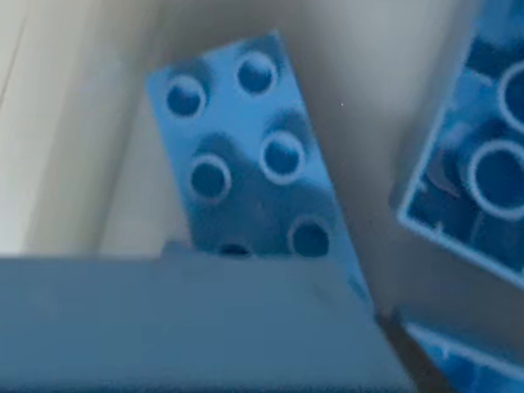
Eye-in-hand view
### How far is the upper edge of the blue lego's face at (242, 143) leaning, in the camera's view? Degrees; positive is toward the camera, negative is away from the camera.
4

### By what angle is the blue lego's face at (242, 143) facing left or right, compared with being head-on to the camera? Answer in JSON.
{"direction": "none", "degrees": 0}

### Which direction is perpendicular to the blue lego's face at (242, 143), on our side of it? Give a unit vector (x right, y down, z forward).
(0.02, 0.12, -0.99)

